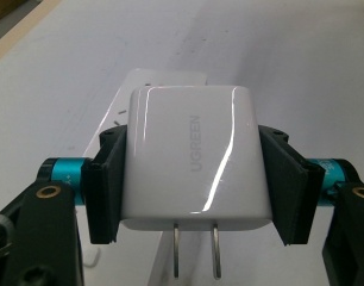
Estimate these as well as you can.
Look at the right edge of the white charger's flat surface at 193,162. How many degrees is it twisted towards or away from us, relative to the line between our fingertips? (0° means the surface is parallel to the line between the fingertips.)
1° towards us
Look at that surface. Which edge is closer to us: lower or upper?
the lower edge
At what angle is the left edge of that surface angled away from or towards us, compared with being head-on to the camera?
4° towards us
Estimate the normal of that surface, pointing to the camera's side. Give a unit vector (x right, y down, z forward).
x=0.03, y=-0.42, z=-0.91
